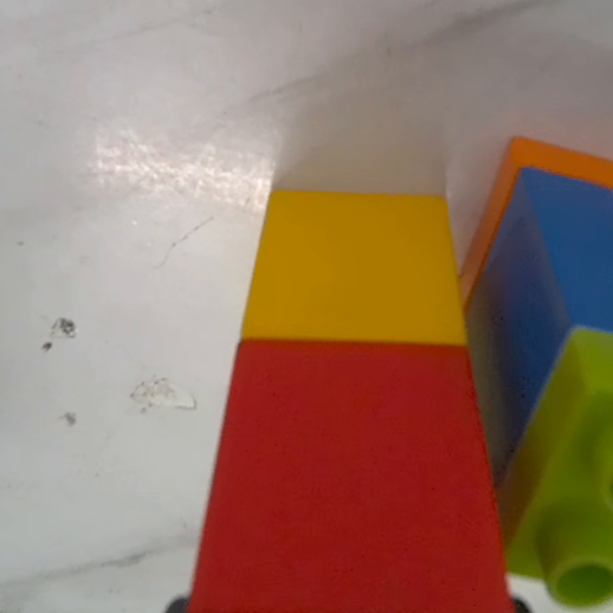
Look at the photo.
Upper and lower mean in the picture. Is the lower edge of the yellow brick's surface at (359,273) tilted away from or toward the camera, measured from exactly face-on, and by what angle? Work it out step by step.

Normal (right, down, forward): x=-0.01, y=-0.81, z=-0.58
Result: Toward the camera by 56°.

